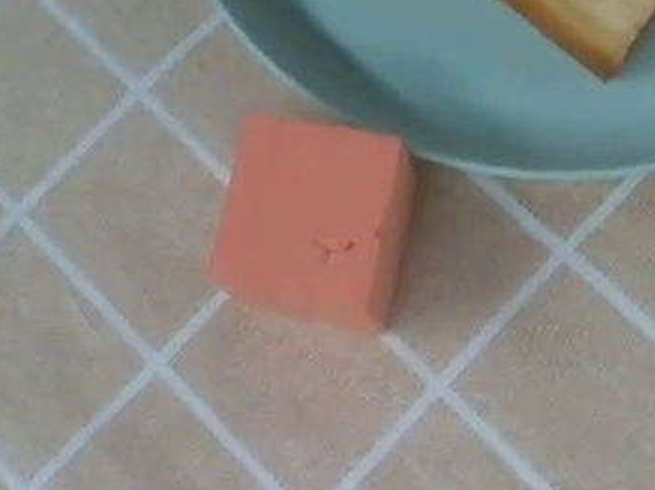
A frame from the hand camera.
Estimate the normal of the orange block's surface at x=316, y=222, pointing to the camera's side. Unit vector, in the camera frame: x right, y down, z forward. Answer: x=-0.14, y=-0.18, z=-0.97
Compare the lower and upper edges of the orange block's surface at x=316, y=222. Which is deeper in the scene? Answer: the upper edge
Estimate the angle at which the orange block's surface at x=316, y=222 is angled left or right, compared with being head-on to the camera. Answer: 9 deg left
